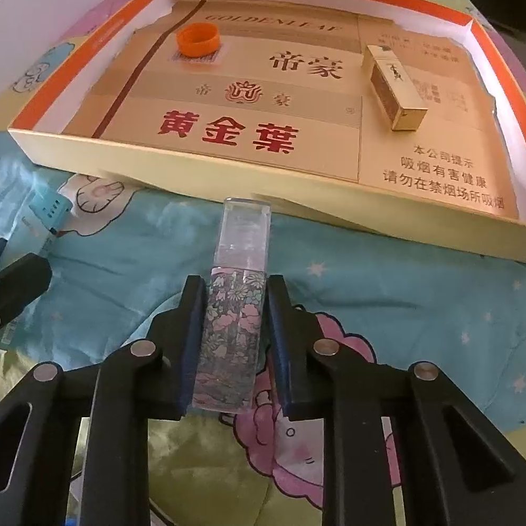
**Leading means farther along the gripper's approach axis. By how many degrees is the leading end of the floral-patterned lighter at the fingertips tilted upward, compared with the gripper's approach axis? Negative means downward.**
44

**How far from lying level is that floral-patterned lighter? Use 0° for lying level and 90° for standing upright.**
0 degrees

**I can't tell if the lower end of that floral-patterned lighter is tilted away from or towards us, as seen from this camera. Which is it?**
towards

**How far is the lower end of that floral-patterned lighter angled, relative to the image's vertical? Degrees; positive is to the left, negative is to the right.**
7

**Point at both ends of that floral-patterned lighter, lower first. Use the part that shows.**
220,412 and 247,199

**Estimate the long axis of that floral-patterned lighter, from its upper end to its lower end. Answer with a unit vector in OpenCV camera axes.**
x=-0.08, y=0.93, z=-0.35

